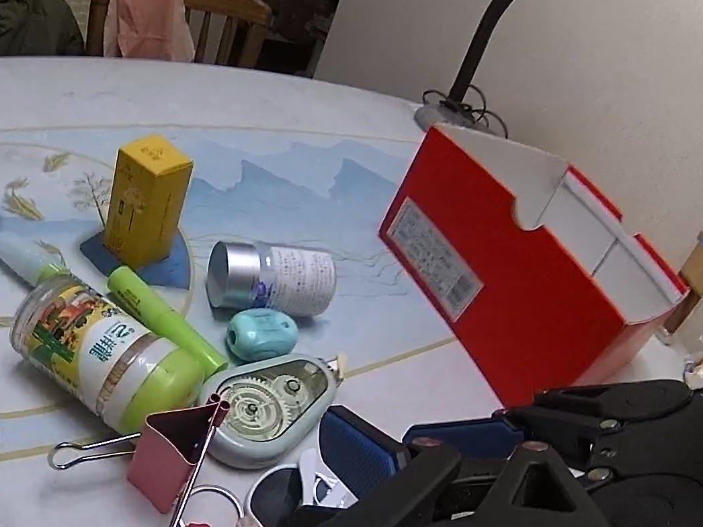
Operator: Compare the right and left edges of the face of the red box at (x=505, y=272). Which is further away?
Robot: Left.
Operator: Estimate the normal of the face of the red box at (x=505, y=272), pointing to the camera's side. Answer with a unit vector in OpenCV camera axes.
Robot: [-0.75, 0.05, -0.66]
